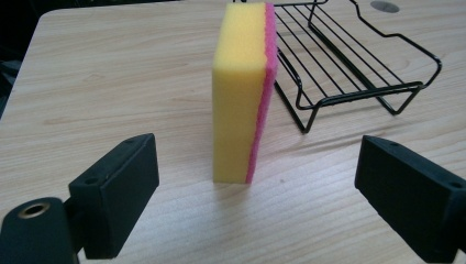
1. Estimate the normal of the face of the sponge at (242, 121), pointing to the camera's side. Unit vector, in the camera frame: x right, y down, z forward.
[-0.06, 0.77, -0.63]
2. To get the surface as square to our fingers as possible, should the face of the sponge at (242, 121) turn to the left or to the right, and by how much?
Turn it 4 degrees right.
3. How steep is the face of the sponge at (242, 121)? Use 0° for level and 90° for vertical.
90 degrees.
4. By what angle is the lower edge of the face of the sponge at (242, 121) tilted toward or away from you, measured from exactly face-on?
48 degrees away.
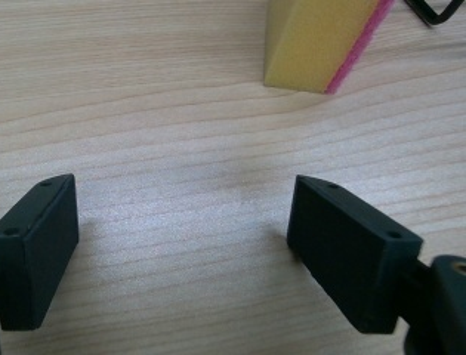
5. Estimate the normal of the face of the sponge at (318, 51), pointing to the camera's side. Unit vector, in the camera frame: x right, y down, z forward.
[-0.09, 0.85, -0.51]
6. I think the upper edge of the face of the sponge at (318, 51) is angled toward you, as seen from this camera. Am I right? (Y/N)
Y
